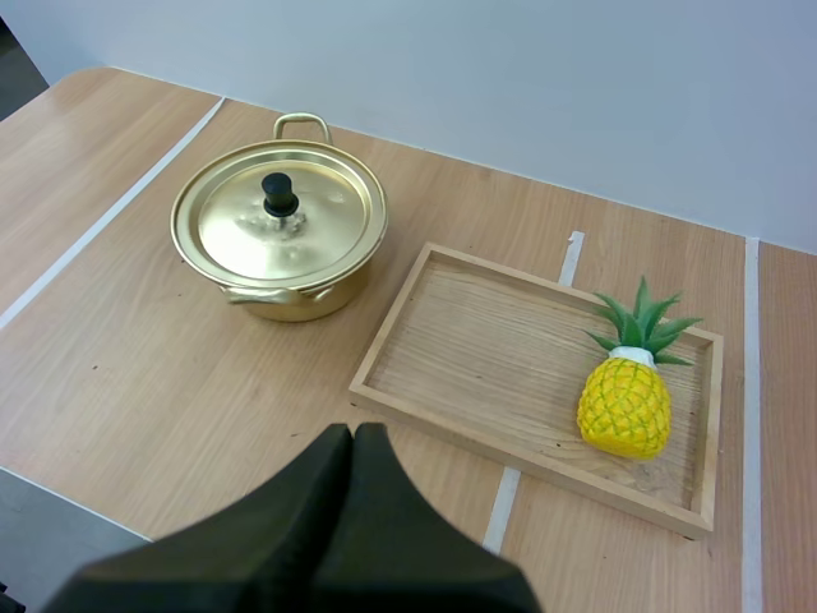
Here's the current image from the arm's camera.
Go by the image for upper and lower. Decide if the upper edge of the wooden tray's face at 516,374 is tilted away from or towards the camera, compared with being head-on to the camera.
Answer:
away
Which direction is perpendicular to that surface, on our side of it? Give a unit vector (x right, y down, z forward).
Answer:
(0.00, -0.56, -0.83)
